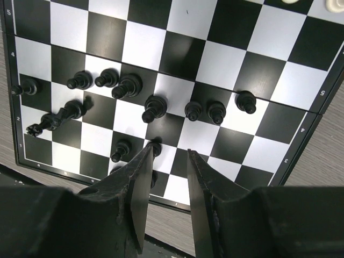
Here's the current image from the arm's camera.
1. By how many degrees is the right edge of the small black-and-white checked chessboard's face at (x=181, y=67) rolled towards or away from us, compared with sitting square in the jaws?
Towards us by 7°.
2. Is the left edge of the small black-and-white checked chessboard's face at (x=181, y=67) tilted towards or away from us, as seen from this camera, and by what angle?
Away from us by 5°.
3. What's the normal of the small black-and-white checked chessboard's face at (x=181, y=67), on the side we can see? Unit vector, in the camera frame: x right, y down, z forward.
[-0.13, 0.39, -0.91]
